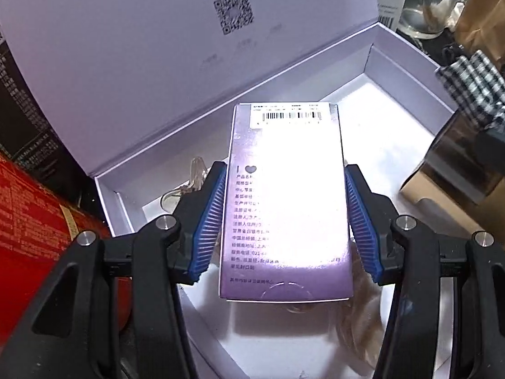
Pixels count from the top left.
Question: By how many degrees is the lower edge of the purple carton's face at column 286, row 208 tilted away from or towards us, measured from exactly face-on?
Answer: 11° towards

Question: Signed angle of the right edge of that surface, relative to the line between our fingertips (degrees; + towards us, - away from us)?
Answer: 1

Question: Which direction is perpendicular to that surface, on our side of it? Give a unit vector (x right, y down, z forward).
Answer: [-0.10, -0.25, -0.96]

